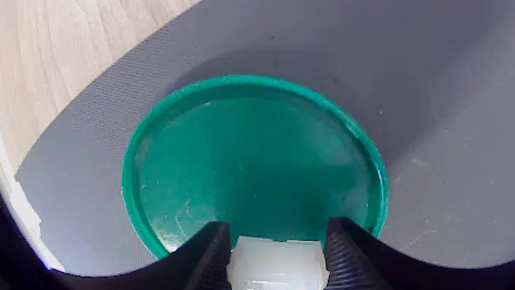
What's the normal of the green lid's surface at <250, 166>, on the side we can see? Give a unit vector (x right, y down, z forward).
(-0.04, 0.22, -0.97)
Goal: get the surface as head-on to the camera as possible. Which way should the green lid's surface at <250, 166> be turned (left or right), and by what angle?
turn it 4° right
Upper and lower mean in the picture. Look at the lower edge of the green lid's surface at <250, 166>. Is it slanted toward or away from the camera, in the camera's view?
away
